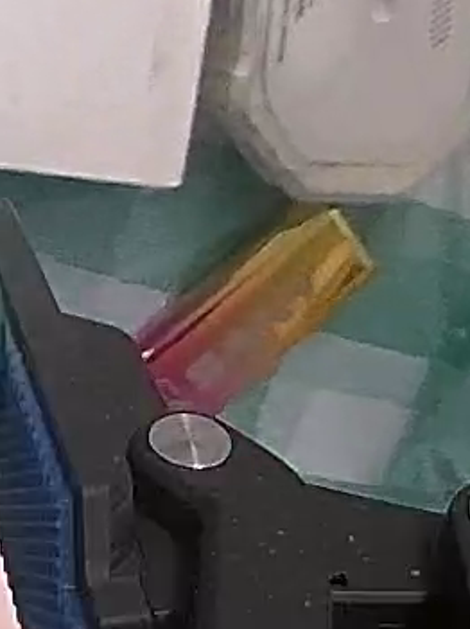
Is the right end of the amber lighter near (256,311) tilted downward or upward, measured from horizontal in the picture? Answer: Up
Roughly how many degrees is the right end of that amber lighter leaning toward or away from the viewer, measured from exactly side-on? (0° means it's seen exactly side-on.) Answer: 2° away
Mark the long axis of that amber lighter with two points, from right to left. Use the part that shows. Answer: (354,230) and (155,388)
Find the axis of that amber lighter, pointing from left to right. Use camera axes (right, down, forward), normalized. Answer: [0.80, -0.60, 0.02]
